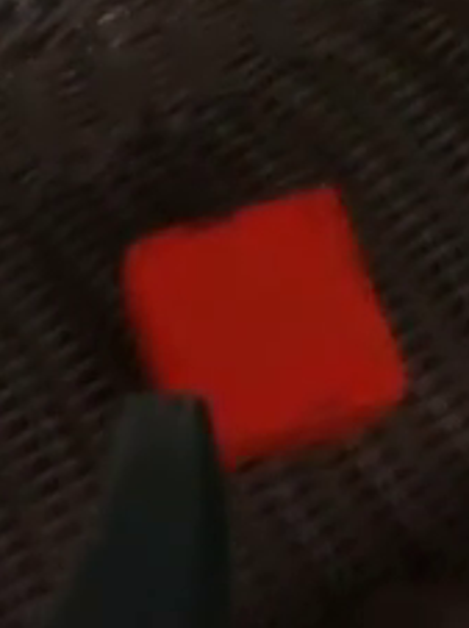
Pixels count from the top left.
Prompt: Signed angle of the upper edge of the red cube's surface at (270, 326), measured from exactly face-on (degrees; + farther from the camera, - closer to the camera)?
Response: 13

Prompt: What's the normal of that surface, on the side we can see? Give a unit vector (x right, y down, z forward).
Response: [0.11, -0.23, -0.97]

